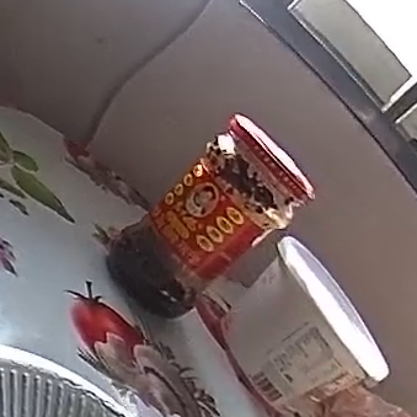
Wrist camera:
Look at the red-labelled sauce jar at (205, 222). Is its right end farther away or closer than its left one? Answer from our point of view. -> closer
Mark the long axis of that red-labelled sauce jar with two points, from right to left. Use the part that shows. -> (281, 149) and (127, 295)
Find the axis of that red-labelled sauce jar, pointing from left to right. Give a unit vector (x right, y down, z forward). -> [0.71, -0.68, -0.19]
